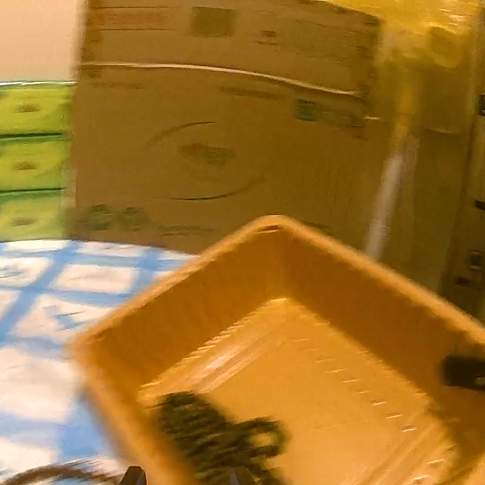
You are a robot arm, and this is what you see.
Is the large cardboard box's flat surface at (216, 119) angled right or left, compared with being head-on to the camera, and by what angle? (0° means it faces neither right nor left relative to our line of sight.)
left by 3 deg
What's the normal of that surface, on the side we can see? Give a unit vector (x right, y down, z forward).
x=0.00, y=0.32, z=-0.95
